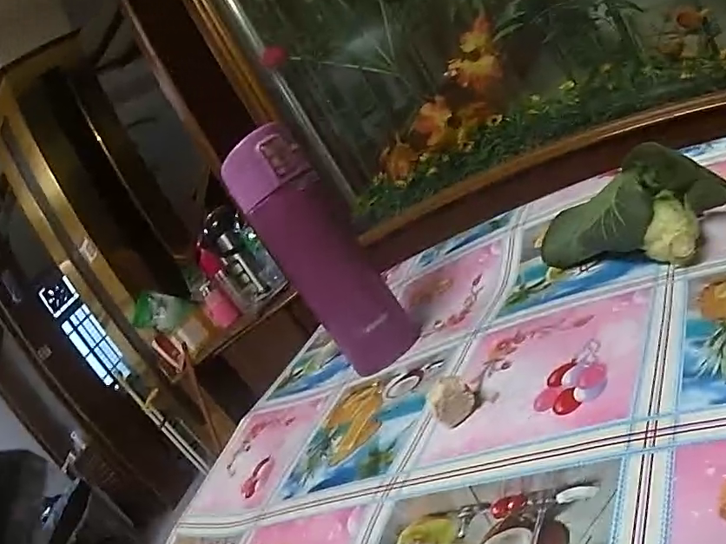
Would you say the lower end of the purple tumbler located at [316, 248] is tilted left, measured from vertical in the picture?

No

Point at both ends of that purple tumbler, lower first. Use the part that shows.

[392, 362] and [247, 136]

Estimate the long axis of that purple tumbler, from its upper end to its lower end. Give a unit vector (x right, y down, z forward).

(0.54, 0.82, 0.20)

